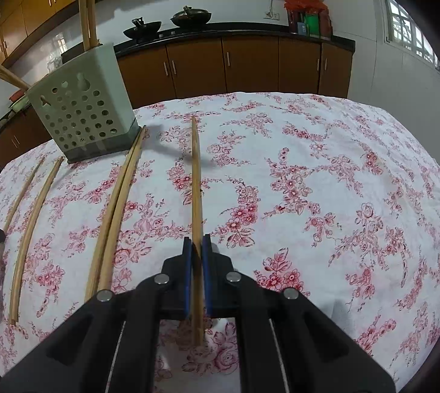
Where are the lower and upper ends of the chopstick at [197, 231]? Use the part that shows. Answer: [198, 345] and [195, 116]
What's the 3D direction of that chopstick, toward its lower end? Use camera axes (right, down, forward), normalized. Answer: (0.09, 0.76, -0.65)
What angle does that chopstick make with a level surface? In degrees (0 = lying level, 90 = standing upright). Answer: 0 degrees
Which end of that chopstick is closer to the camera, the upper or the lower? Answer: The lower end
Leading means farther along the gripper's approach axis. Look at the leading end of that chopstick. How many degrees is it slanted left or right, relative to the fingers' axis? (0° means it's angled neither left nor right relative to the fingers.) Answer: Left by 1 degree
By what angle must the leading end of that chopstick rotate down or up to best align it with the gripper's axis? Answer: Turn it down by 35 degrees
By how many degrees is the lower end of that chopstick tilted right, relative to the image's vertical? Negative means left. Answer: 1
